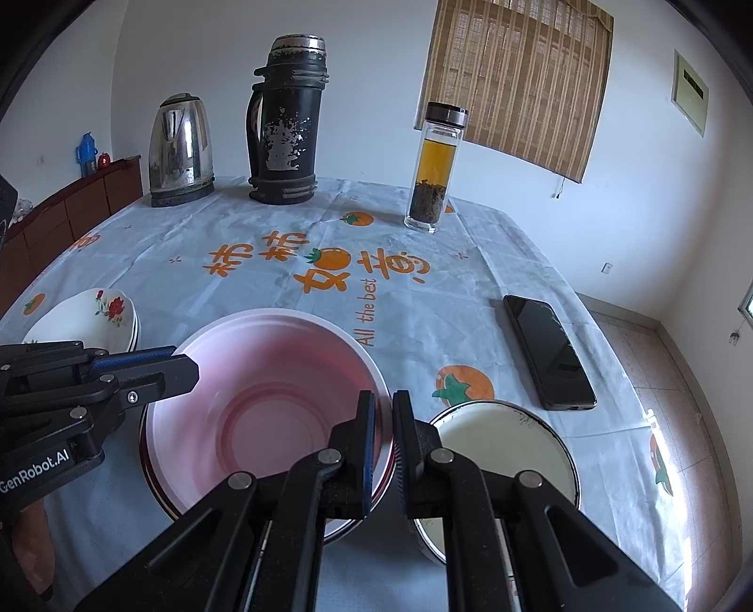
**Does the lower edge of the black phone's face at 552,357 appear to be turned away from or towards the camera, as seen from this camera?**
Towards.

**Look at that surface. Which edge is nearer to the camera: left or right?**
Left.

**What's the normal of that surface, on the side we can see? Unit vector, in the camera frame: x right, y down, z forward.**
x=0.13, y=-0.77, z=-0.63

